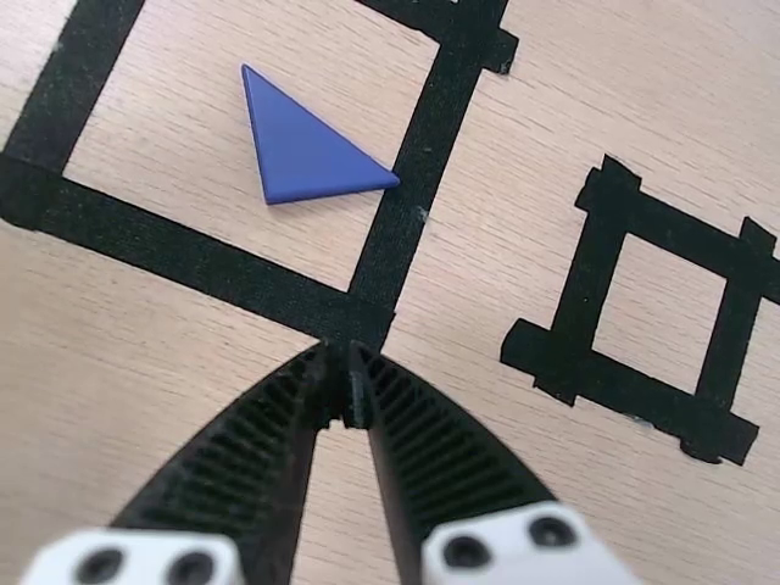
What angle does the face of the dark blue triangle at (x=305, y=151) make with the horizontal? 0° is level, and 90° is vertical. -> 1 degree.
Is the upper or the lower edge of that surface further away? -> The upper edge.
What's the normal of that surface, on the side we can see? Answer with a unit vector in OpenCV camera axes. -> (0.21, -0.07, -0.97)
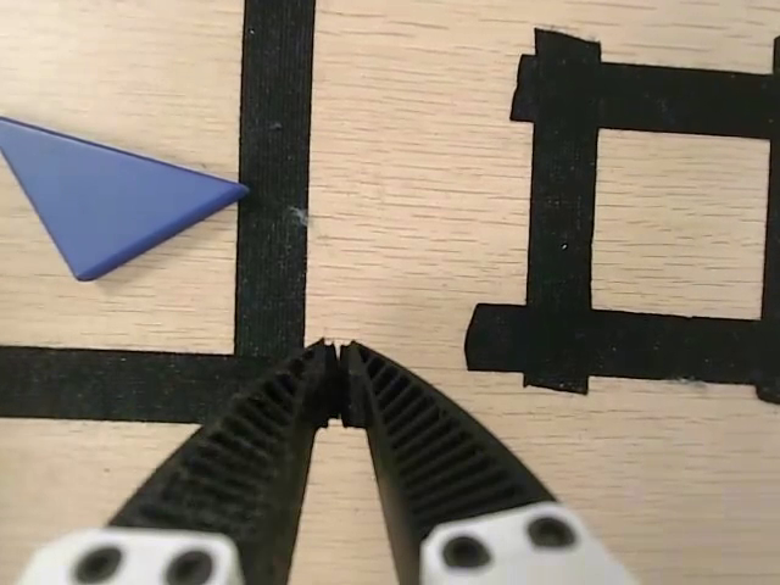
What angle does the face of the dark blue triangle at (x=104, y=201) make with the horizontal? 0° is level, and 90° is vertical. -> 1 degree.
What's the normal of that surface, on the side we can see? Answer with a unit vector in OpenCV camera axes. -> (0.07, 0.03, -1.00)
